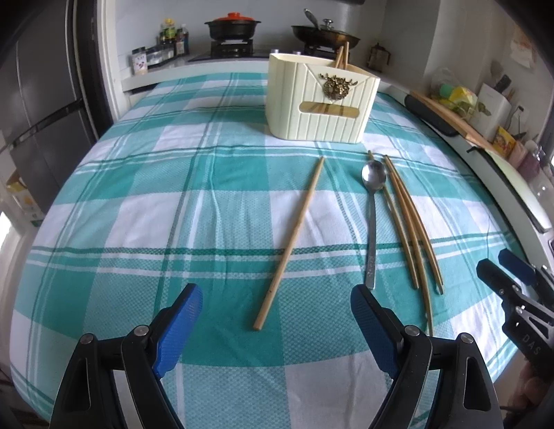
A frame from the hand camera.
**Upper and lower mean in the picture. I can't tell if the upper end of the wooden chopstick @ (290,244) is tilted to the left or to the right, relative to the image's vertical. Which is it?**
to the right

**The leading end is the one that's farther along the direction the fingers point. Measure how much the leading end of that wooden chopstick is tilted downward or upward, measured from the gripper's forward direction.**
36 degrees upward

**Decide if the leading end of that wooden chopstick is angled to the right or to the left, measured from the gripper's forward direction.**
to the right

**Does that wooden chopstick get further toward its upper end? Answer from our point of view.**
yes

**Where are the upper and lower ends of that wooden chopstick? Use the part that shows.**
(323,156) and (255,330)

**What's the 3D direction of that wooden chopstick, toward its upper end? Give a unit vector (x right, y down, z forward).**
x=0.34, y=-0.69, z=0.64

